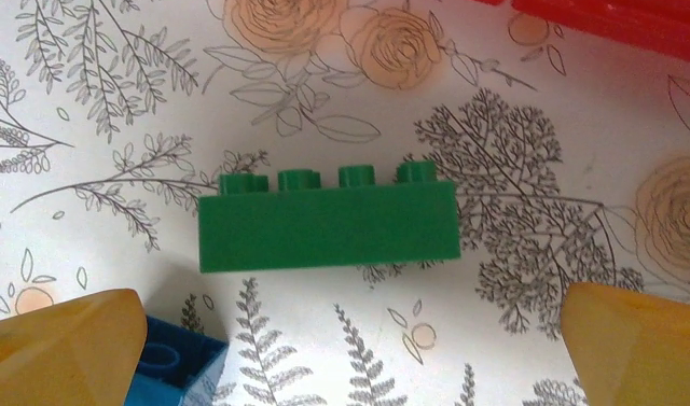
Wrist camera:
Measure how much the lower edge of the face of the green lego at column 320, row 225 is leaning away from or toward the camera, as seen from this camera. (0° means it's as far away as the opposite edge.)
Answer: Away from the camera by 7°
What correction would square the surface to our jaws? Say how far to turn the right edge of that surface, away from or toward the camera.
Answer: Turn it away from the camera by 3°
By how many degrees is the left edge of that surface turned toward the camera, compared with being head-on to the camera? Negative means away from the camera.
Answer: -7
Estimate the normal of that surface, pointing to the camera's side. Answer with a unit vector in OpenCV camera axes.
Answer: [-0.06, 0.06, -1.00]
